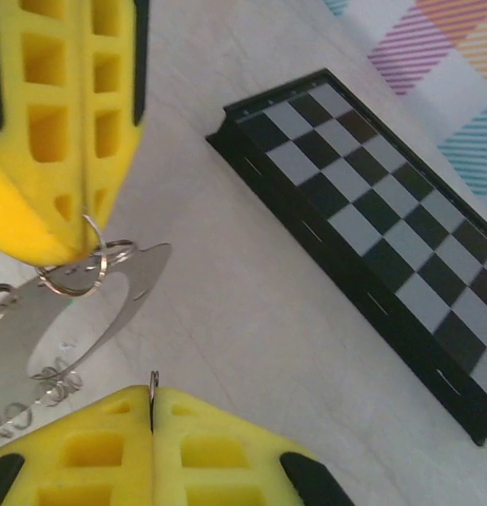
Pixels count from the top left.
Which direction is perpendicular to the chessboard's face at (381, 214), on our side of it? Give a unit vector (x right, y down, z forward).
x=0.47, y=-0.47, z=-0.75

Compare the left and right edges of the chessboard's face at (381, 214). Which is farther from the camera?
Right.

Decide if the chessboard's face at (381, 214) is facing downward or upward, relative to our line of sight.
Up.

